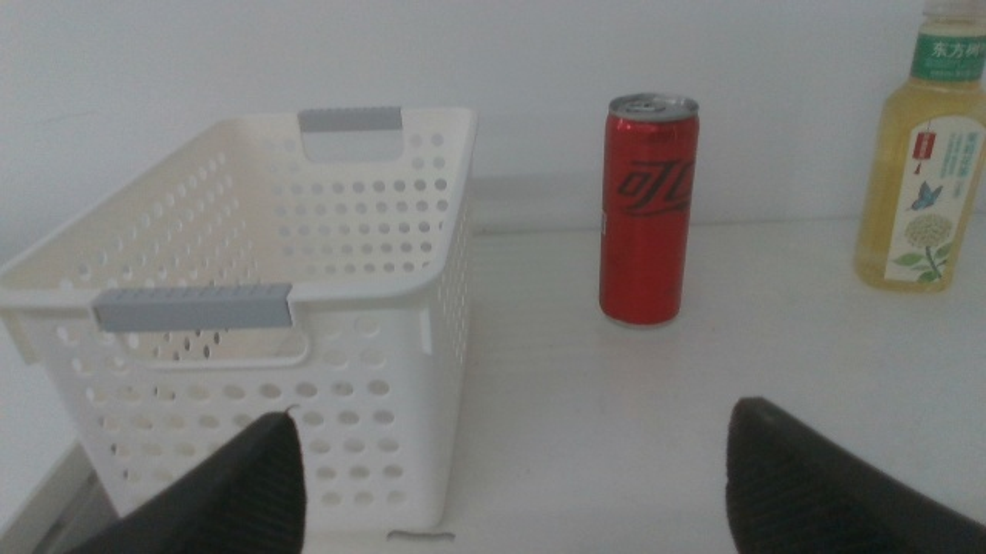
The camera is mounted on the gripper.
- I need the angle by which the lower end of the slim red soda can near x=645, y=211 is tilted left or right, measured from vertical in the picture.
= 4° left
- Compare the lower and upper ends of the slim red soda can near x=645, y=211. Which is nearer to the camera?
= the upper end
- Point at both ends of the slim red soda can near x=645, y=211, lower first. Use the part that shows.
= x=637, y=325 and x=654, y=93
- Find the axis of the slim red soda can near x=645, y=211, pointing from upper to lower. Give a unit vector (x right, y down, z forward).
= (0.05, 0.85, 0.53)
